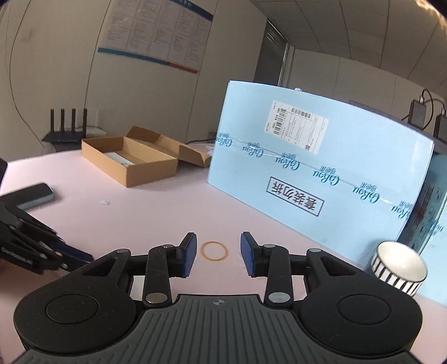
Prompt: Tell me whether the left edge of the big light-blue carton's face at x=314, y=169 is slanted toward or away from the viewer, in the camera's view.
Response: away

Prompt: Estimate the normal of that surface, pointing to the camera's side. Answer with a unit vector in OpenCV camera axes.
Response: (-0.63, 0.13, -0.76)

